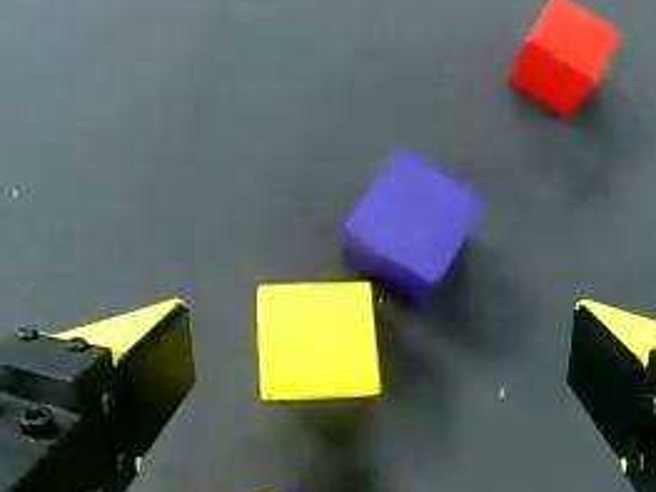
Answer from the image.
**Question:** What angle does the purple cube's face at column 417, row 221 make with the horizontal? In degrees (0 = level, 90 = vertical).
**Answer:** 1°

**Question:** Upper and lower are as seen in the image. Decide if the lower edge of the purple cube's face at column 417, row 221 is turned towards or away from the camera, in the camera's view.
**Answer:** Towards

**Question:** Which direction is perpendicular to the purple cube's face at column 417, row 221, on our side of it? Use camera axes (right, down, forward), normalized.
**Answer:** [0.02, -0.28, -0.96]

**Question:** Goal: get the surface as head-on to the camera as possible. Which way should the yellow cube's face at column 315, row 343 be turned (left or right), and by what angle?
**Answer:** Turn it right by 2°

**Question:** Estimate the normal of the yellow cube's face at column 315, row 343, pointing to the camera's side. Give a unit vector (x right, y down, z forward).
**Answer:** [-0.01, -0.27, -0.96]

